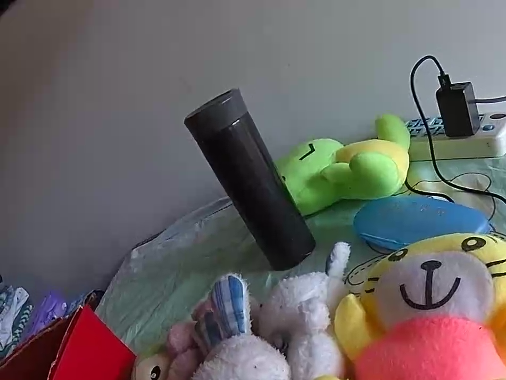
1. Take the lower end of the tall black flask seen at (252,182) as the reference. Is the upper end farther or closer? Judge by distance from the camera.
Closer
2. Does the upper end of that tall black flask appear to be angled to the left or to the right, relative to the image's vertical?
Left
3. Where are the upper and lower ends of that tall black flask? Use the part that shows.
(207,102) and (300,262)
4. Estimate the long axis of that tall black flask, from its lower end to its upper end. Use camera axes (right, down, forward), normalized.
x=-0.50, y=-0.80, z=-0.33
